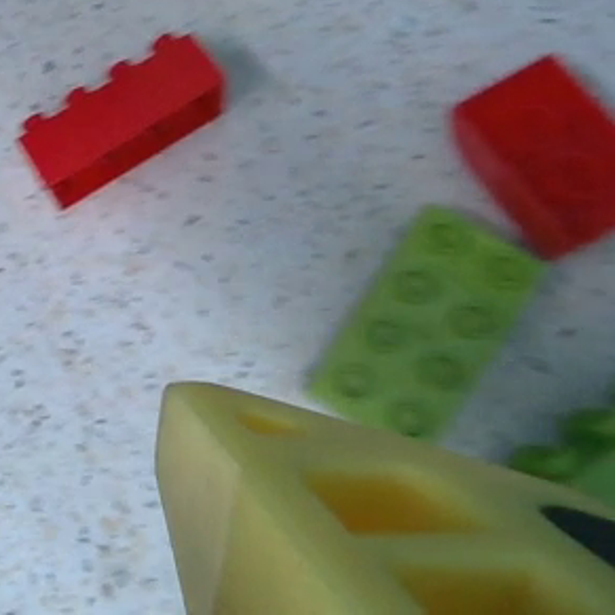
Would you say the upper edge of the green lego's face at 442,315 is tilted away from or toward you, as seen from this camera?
away
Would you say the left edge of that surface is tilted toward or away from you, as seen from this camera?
toward
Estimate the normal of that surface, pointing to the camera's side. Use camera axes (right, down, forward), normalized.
(0.11, -0.14, -0.98)
